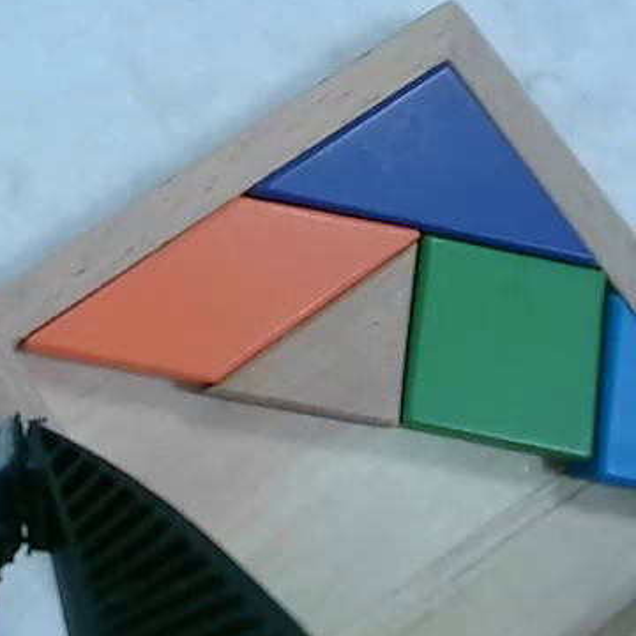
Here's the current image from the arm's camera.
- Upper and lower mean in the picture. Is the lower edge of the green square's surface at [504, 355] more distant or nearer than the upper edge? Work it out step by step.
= Normal (right, down, forward): [0.35, -0.16, -0.92]
Result: Nearer.
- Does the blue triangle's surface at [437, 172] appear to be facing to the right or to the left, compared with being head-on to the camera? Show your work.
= Normal (right, down, forward): [0.35, -0.17, -0.92]
Result: To the right.
